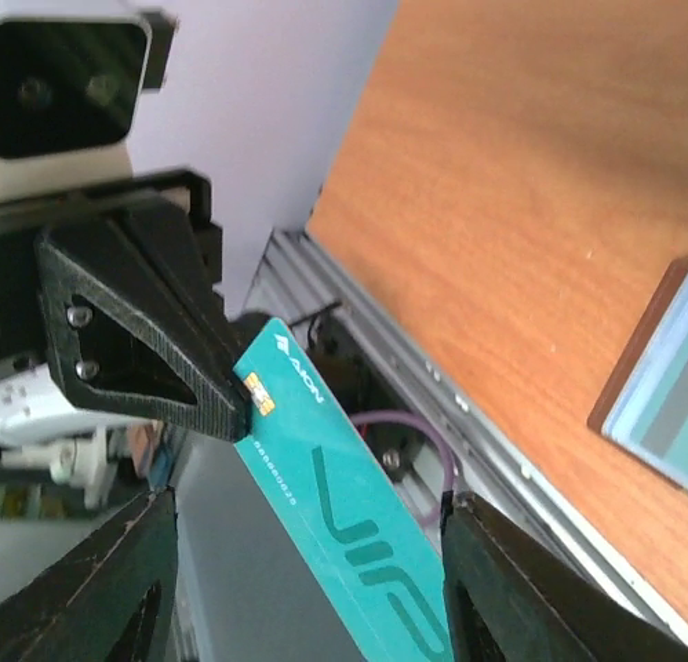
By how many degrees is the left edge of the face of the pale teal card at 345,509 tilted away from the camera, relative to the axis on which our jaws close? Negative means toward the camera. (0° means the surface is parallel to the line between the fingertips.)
42
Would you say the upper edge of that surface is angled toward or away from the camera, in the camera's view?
Toward.
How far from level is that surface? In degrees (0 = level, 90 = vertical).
31 degrees.
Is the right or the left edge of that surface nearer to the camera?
Right.
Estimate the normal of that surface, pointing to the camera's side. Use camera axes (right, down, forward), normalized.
(-0.63, 0.30, -0.72)
